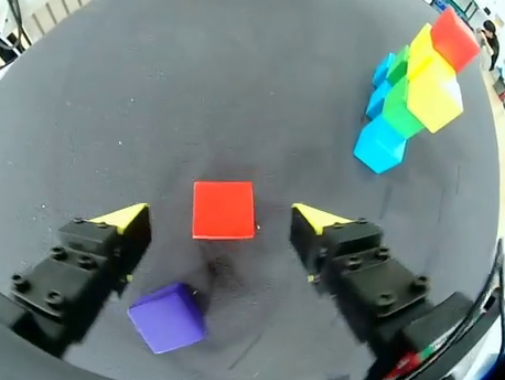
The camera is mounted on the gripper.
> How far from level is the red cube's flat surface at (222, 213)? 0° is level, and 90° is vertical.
2°
